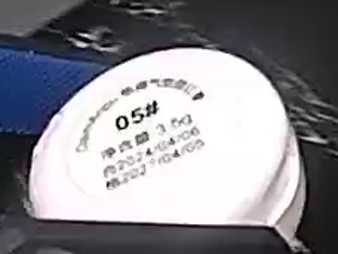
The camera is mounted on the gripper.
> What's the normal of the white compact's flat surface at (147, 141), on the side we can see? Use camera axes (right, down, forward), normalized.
(-0.31, -0.66, -0.68)
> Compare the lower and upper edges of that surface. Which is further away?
Upper.
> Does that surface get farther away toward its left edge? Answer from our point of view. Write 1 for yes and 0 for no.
1
